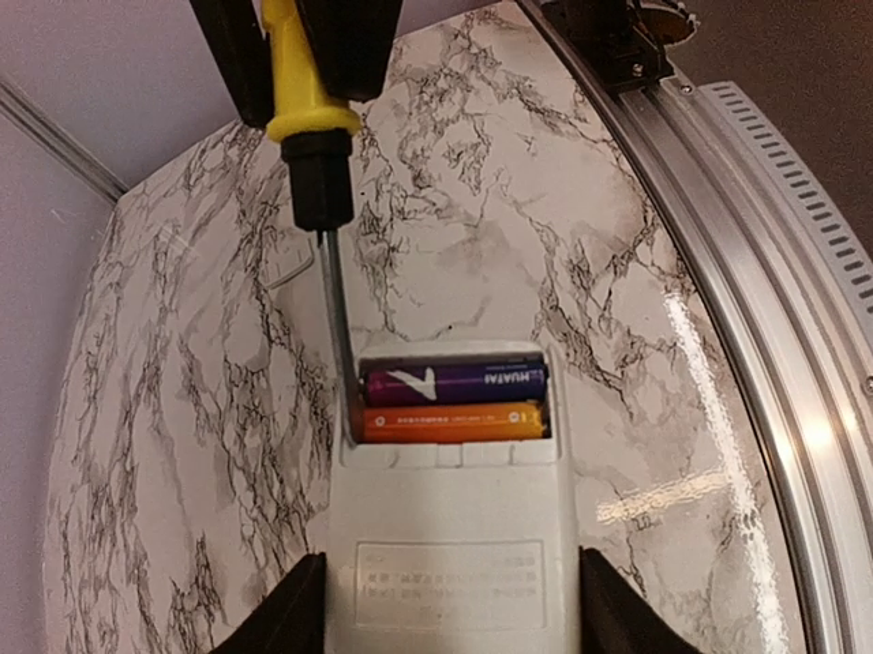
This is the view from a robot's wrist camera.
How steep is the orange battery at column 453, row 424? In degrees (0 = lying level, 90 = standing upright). 13 degrees.
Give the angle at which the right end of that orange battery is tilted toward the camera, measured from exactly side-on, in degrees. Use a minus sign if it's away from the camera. 5
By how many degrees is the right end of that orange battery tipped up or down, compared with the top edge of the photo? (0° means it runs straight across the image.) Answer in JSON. {"direction": "up", "degrees": 1}
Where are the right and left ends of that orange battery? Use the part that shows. column 543, row 421 and column 363, row 425
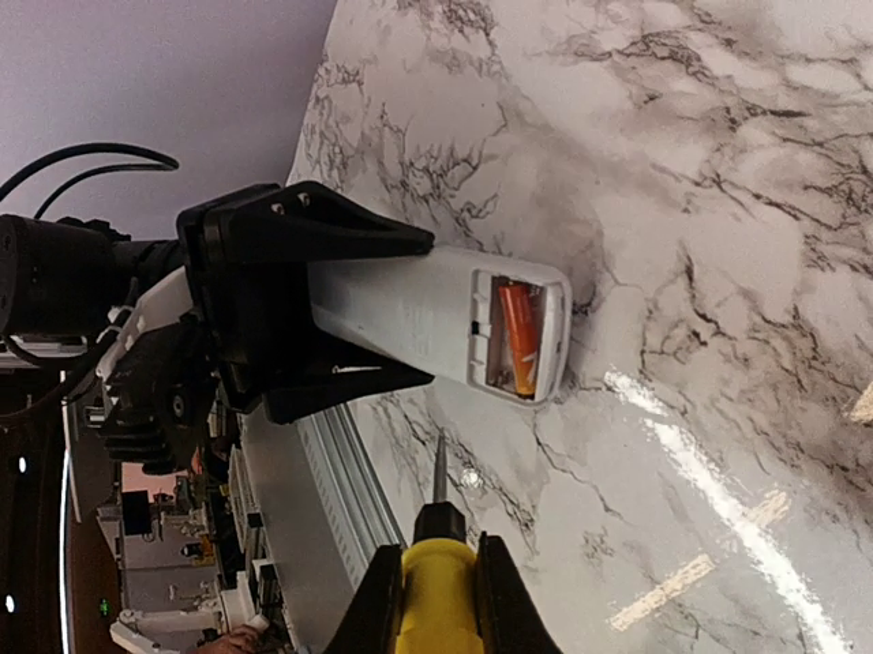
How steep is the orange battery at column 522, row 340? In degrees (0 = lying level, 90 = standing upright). 15 degrees.
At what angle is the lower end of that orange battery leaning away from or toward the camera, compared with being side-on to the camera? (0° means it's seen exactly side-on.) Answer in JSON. {"direction": "away", "degrees": 16}
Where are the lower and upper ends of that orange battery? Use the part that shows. column 528, row 397 and column 514, row 283
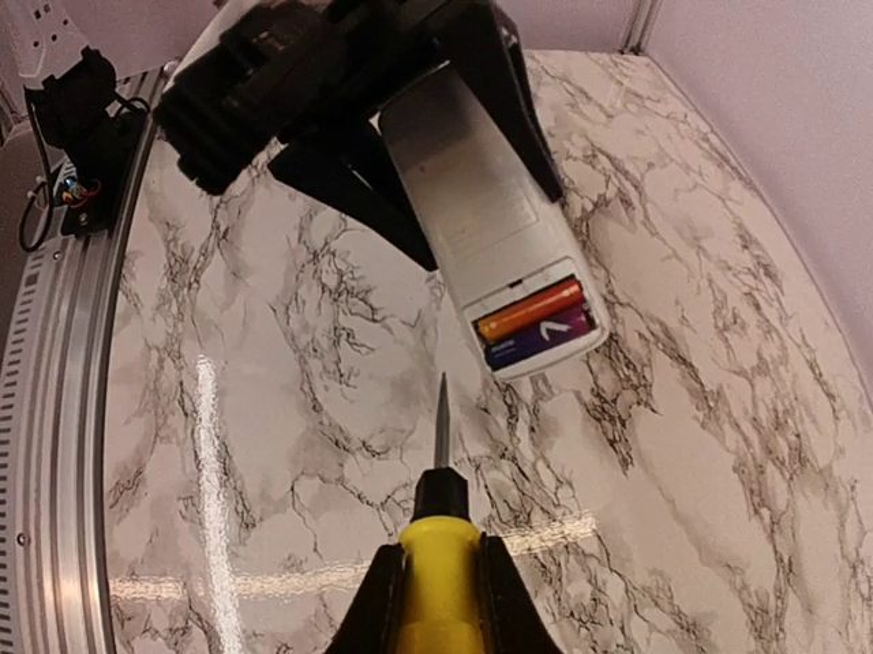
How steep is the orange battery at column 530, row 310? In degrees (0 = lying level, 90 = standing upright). 37 degrees.
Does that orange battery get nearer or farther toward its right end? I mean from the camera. Nearer.
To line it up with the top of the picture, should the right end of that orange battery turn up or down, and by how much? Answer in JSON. {"turn": "down", "degrees": 24}
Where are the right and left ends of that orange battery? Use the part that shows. column 581, row 287 and column 478, row 333
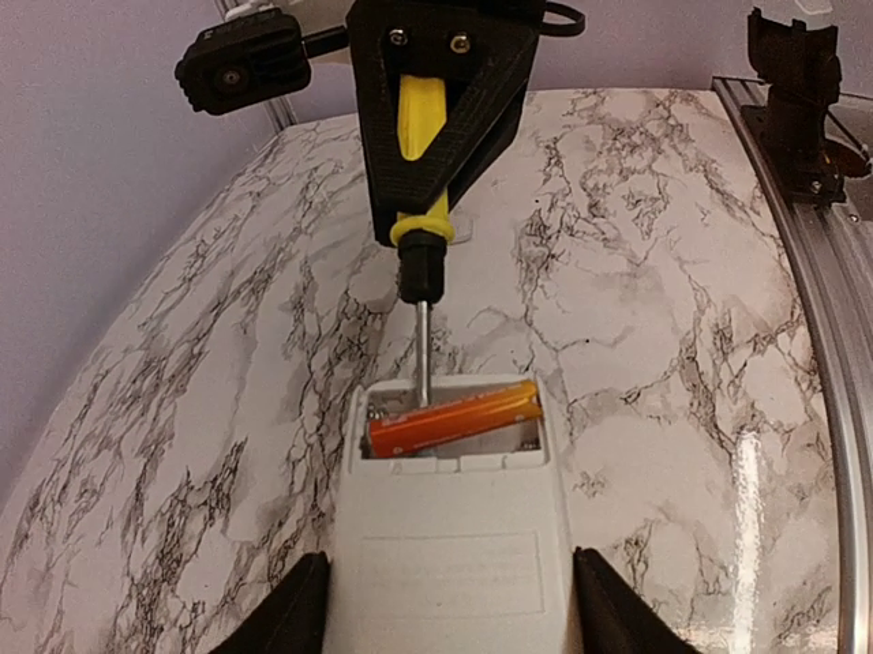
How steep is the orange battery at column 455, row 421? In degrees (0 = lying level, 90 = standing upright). 7 degrees.
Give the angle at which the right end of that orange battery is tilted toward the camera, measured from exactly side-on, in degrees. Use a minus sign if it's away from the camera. -3
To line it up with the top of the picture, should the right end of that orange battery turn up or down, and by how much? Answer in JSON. {"turn": "down", "degrees": 15}
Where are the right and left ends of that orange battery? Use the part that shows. column 539, row 397 and column 370, row 443
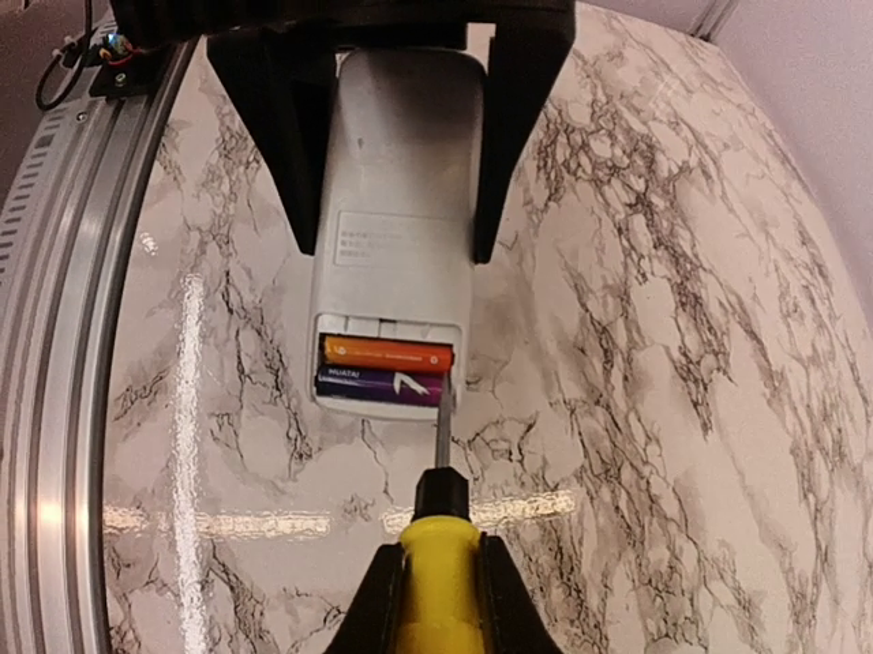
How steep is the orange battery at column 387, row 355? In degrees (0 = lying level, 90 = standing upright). 9 degrees.
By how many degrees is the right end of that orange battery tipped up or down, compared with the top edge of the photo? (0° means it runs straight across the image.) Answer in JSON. {"direction": "down", "degrees": 5}
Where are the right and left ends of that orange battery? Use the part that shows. column 452, row 360 and column 322, row 349
